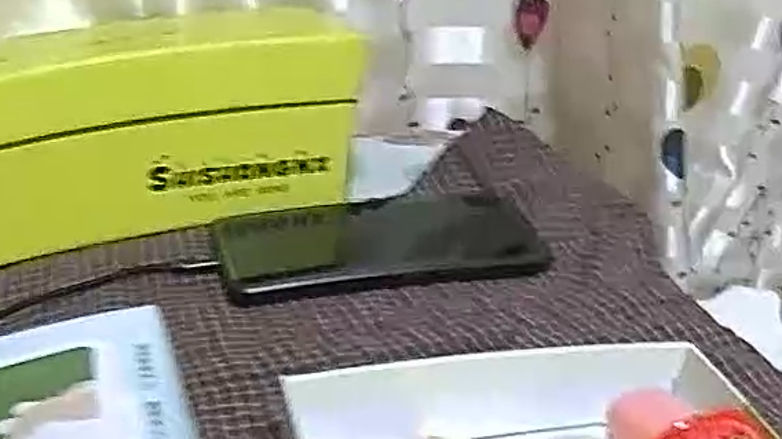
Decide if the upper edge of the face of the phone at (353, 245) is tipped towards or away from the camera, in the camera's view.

away

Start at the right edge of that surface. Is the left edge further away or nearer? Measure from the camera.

nearer

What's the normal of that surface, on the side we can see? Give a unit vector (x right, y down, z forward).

x=0.11, y=-0.90, z=-0.43

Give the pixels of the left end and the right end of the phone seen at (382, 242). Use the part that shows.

(215, 266) and (550, 228)

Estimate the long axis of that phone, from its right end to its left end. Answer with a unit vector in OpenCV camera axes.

x=-0.93, y=0.07, z=-0.36

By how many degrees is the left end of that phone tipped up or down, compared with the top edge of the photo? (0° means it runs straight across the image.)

6 degrees down

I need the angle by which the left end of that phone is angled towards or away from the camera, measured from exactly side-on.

21 degrees towards

